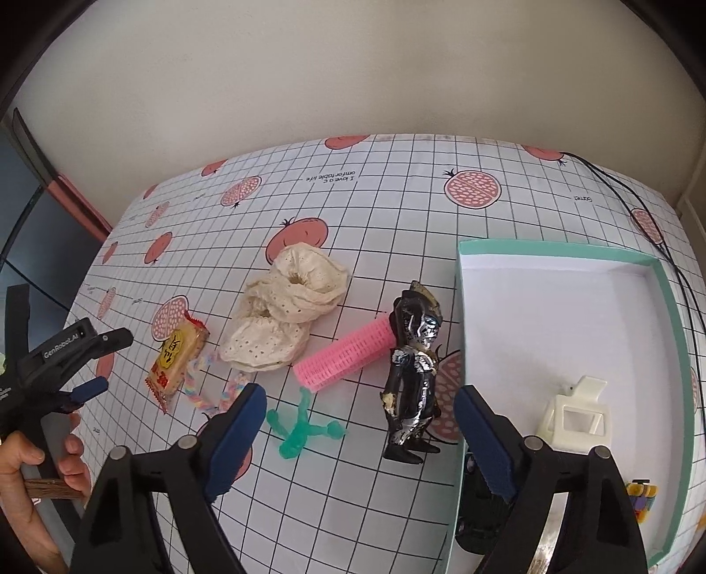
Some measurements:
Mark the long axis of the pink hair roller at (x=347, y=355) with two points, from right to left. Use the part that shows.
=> (x=395, y=327) and (x=299, y=382)
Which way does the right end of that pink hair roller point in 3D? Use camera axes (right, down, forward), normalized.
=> [0.86, -0.51, 0.03]
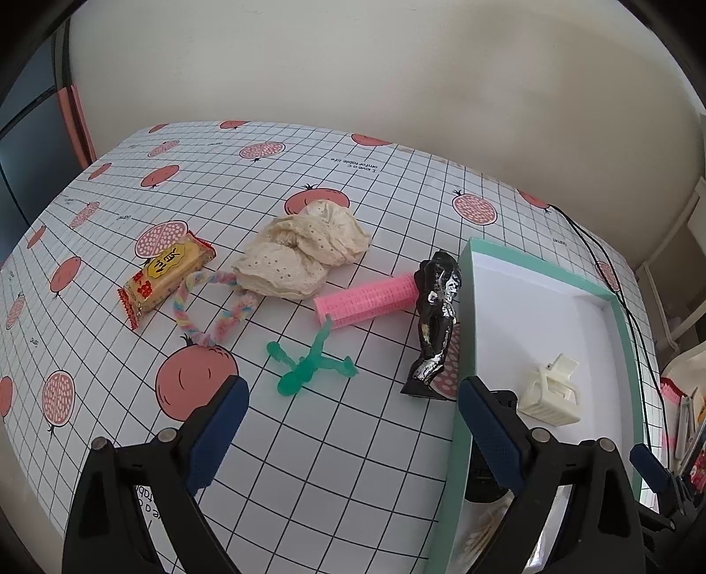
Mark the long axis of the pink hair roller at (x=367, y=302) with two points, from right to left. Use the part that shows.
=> (x=417, y=287) and (x=317, y=317)
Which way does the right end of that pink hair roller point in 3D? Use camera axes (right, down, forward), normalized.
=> [0.94, -0.26, 0.24]
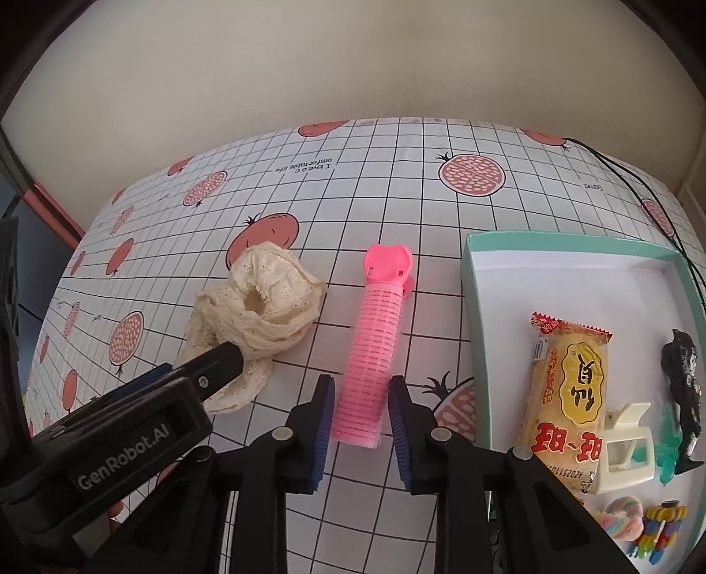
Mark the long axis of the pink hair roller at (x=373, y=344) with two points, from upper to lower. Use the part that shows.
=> (x=393, y=243) and (x=350, y=443)
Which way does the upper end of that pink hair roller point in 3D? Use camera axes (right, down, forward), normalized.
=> [0.23, -0.87, 0.43]
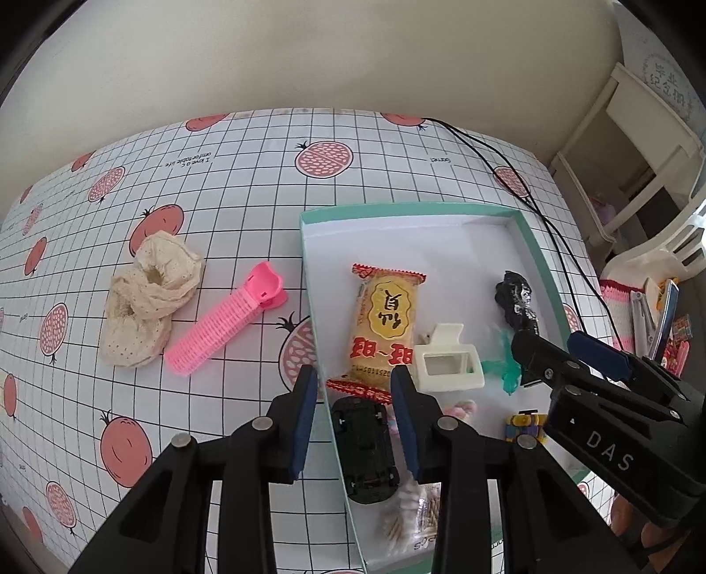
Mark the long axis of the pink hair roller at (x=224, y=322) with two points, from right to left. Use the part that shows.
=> (x=280, y=275) and (x=172, y=371)
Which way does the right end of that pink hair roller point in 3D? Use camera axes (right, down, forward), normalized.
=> [0.71, -0.62, 0.33]
